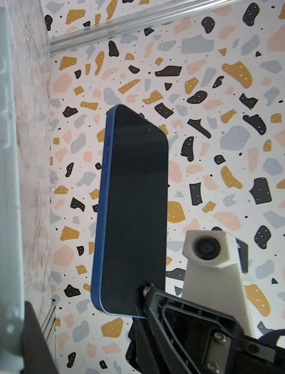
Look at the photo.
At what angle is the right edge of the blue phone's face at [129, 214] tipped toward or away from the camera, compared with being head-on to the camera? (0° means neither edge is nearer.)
away from the camera by 56°

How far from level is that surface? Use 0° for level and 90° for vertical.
45°

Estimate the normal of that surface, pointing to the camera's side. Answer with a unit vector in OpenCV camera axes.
[0.85, -0.13, -0.52]

